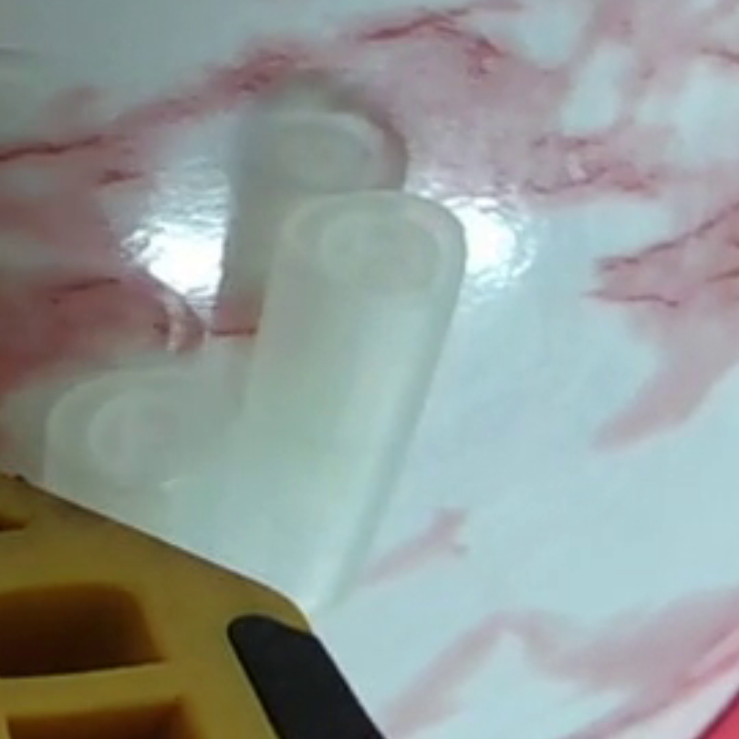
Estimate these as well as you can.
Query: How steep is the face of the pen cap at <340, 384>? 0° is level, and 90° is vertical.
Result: 0 degrees
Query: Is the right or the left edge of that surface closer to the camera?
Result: Left
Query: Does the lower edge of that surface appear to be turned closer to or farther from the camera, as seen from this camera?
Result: Farther
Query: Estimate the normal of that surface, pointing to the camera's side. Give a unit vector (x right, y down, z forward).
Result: [0.38, 0.65, -0.67]
